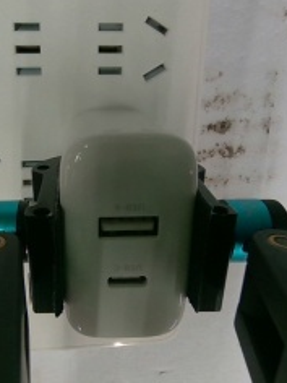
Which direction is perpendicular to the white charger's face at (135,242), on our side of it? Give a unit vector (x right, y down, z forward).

(0.21, 0.26, -0.94)

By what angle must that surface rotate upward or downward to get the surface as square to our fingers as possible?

Turn it 4 degrees downward.

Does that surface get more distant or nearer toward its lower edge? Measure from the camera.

More distant.

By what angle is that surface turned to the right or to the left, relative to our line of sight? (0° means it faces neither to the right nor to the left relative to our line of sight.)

12 degrees to the right.

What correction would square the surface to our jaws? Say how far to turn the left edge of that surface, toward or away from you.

Turn it 2 degrees away from me.

